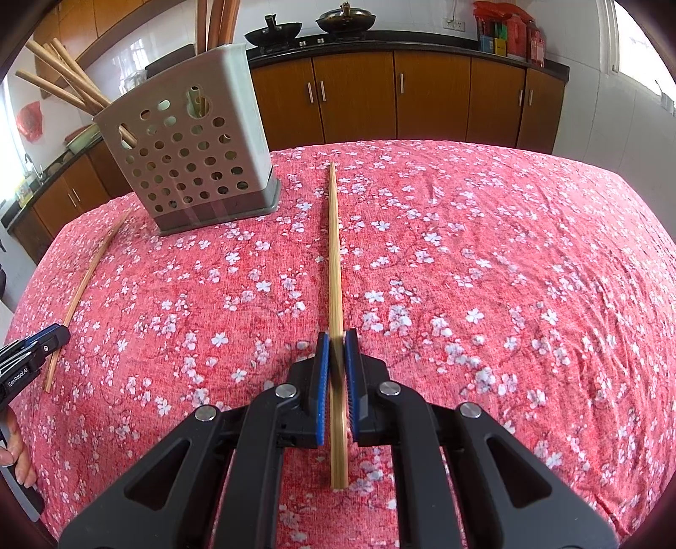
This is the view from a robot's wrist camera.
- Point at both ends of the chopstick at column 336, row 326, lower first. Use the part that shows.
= column 340, row 488 and column 332, row 162
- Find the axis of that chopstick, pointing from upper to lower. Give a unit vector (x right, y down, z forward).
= [0.03, 0.76, -0.64]
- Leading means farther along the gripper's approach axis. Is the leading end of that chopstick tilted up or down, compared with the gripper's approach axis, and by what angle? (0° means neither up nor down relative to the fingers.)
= 35 deg up
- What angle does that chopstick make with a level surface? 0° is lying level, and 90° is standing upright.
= 0 deg
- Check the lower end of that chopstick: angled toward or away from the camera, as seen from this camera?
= Toward the camera
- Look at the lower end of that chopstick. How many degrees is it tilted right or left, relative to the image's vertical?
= 1 deg right
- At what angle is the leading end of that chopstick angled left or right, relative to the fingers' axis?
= 2 deg left
